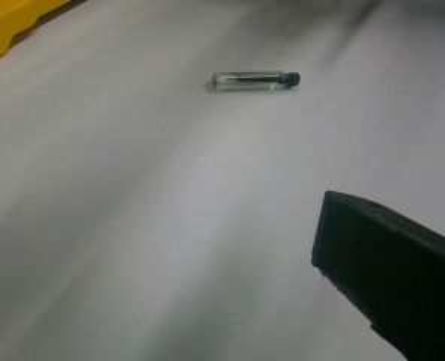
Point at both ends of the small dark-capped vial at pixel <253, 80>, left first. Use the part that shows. <211, 81> and <299, 79>
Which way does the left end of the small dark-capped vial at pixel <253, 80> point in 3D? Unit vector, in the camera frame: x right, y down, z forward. x=-0.93, y=0.05, z=-0.36
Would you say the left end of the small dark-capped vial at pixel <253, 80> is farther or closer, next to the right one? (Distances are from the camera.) closer
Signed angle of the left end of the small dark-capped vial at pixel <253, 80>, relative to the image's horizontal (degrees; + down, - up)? 1
